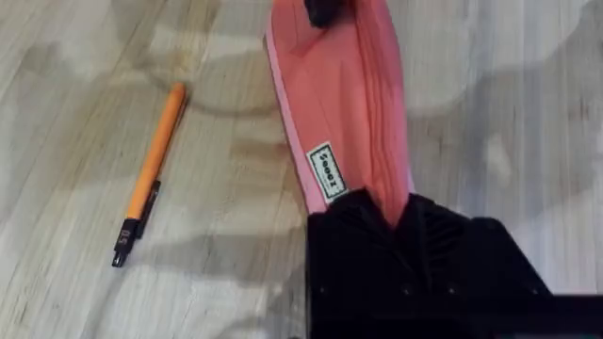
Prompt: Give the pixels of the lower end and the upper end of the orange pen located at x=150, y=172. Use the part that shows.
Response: x=119, y=267 and x=179, y=82

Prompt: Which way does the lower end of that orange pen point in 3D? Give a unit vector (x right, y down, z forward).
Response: (-0.17, 0.93, -0.33)

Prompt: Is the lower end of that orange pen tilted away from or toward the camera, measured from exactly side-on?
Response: Toward

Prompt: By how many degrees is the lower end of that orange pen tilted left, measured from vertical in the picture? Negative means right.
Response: 18

